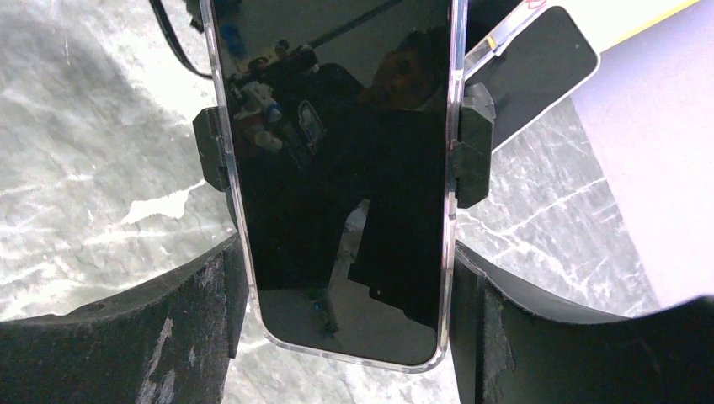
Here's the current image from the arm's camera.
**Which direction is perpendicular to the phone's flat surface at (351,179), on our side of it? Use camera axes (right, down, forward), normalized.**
(-0.22, 0.35, -0.91)

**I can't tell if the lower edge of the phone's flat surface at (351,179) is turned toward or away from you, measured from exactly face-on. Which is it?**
away

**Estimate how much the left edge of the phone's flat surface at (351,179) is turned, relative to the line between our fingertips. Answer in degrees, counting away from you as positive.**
11

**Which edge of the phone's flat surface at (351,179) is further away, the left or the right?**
left

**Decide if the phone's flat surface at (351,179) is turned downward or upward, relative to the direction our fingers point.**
up

